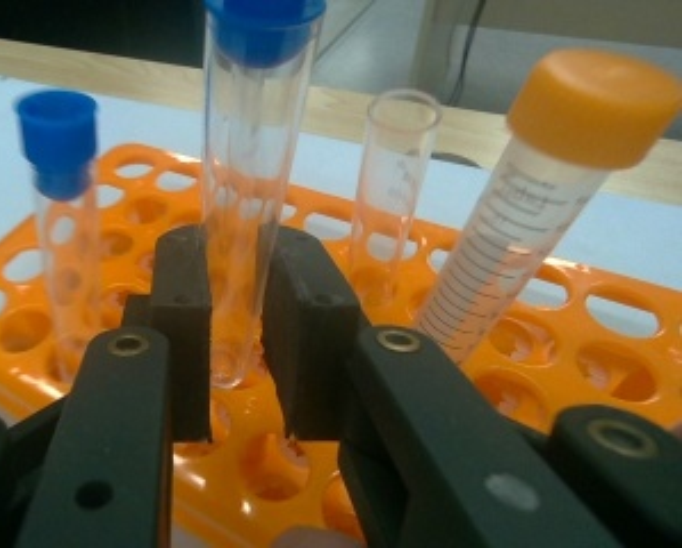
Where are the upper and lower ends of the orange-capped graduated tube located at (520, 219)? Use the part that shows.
(632, 58) and (433, 349)
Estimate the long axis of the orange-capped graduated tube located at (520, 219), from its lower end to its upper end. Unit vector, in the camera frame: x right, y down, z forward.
(0.21, -0.64, -0.74)
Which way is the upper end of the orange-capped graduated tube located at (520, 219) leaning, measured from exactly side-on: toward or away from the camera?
toward
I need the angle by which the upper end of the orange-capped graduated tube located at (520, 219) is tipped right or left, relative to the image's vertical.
right by 34 deg
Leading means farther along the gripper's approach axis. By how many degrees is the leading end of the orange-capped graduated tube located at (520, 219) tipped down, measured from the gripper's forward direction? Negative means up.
58
